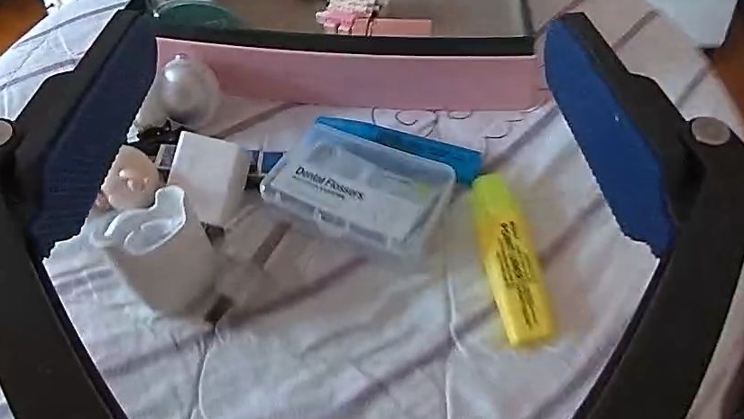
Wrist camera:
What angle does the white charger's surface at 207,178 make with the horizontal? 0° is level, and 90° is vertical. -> 25°
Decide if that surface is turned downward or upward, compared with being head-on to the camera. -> Up
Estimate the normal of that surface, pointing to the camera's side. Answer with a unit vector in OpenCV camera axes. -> [-0.04, -0.14, -0.99]
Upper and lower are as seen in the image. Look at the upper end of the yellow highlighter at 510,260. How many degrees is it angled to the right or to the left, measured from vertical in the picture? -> Left by 16°
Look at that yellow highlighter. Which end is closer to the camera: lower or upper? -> Lower
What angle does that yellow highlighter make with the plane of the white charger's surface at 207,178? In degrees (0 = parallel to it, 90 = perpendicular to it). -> 24°
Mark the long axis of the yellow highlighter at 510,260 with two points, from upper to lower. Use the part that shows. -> 483,171 and 535,347
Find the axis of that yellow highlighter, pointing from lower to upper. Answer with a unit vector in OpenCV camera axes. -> [-0.10, -0.84, 0.53]
